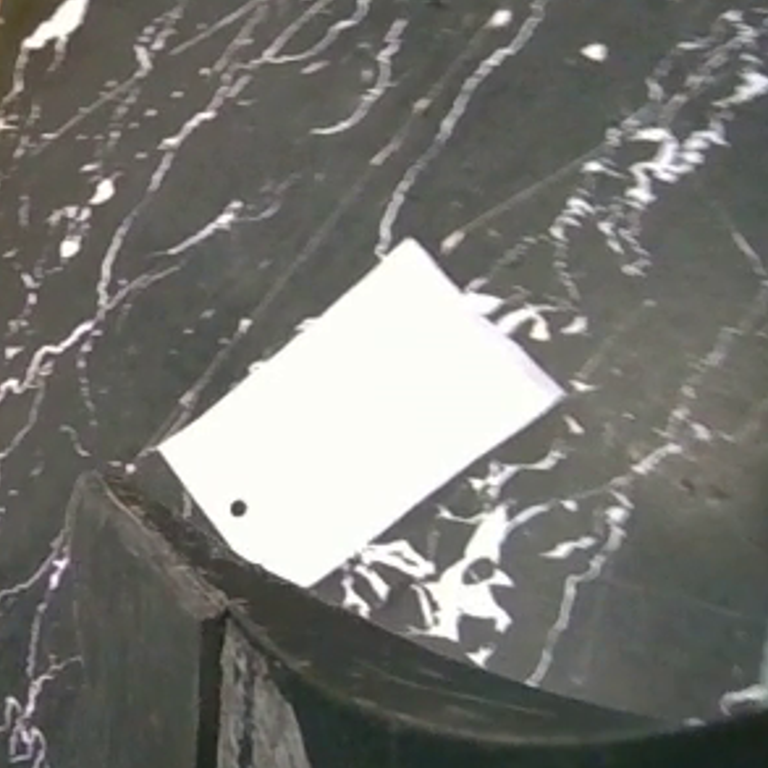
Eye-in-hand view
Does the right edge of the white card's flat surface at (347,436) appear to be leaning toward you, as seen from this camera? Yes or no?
yes

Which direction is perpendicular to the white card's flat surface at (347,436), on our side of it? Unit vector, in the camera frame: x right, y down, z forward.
(-0.21, -0.07, -0.98)

